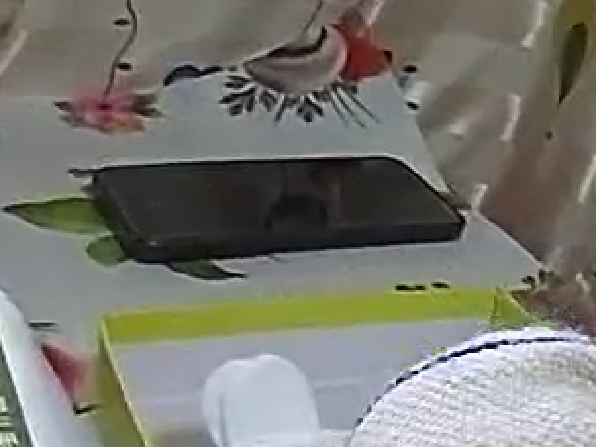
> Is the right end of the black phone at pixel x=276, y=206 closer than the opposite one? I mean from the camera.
No.
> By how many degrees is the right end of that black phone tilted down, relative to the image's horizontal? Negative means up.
-1
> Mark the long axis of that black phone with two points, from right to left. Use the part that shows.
x=466, y=204 and x=87, y=213
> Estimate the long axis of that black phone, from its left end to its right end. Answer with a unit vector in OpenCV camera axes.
[0.92, -0.02, 0.38]
